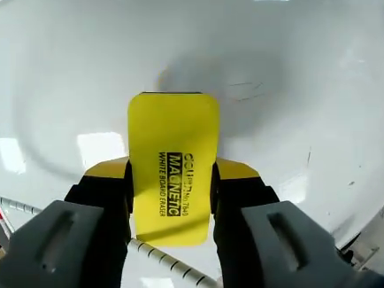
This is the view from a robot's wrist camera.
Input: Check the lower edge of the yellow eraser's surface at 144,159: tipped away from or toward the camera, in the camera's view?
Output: away from the camera
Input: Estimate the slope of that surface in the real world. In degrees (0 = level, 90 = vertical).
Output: 2 degrees
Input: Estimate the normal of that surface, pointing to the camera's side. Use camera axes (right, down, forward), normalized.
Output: [0.11, 0.29, -0.95]
